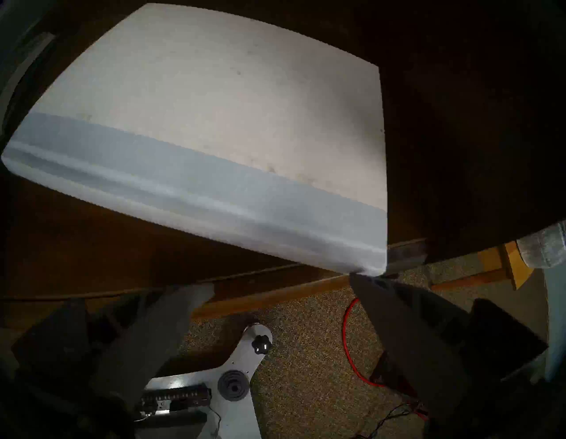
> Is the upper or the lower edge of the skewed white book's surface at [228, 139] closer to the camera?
Lower
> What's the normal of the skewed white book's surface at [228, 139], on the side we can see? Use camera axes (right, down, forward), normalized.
(0.23, -0.33, -0.92)
